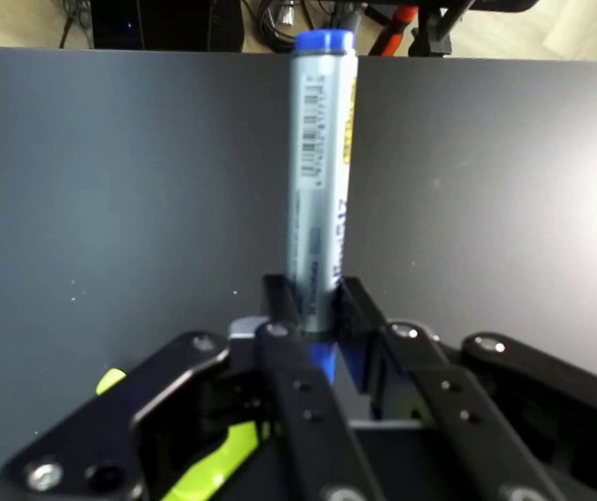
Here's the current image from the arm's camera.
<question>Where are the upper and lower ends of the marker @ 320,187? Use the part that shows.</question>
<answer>329,29 and 312,333</answer>
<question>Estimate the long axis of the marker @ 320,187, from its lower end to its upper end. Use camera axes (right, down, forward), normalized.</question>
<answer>x=0.04, y=-0.93, z=-0.36</answer>
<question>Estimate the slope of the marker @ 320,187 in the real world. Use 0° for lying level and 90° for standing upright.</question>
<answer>35°</answer>
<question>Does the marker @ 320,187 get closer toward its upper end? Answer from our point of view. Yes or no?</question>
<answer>Yes</answer>
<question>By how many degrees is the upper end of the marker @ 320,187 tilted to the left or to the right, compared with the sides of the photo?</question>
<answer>3° right</answer>
